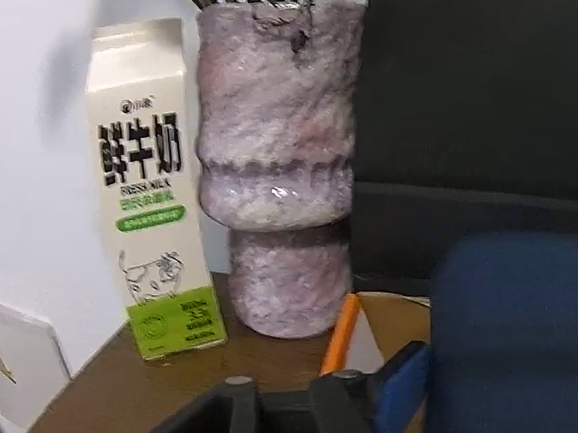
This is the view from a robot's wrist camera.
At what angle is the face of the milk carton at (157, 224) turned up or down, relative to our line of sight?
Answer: down by 19°
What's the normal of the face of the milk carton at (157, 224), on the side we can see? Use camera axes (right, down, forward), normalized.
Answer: [0.25, 0.31, -0.92]
